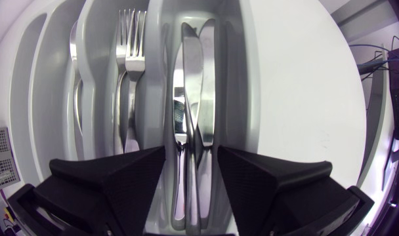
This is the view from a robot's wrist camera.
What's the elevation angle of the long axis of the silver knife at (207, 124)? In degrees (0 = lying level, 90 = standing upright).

1°

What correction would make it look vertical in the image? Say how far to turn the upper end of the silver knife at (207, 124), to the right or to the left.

turn it to the left by 2°

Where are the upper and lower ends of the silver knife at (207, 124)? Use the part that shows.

(207, 19) and (201, 228)

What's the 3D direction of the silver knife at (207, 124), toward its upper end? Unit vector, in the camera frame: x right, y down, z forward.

x=0.02, y=-1.00, z=-0.02

